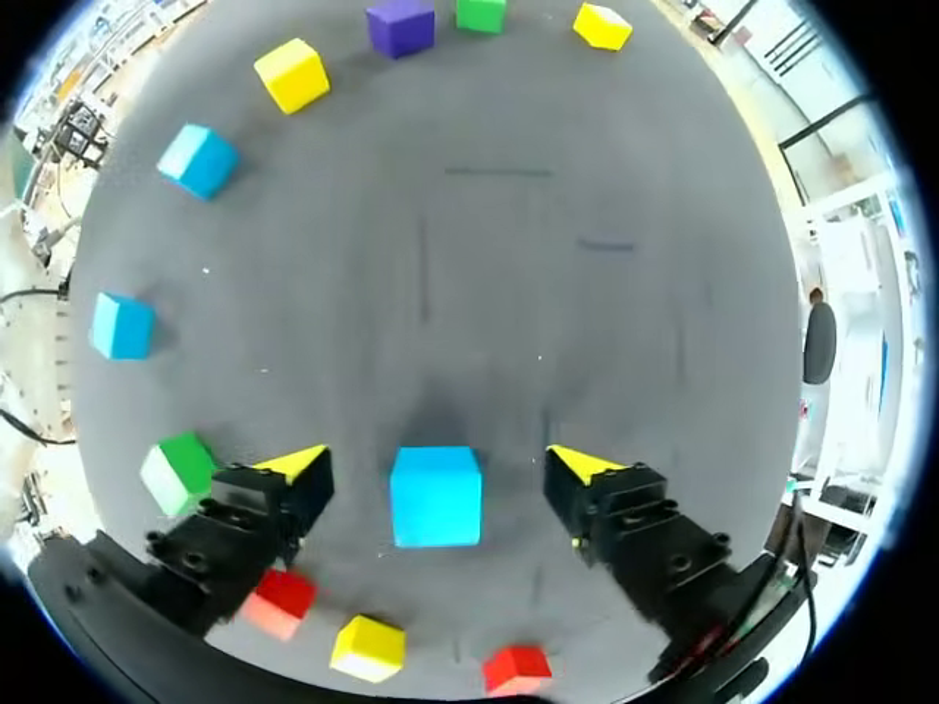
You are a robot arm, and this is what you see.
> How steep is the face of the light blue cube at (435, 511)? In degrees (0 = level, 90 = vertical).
0°
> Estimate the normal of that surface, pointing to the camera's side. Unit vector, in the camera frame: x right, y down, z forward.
(0.12, 0.02, -0.99)
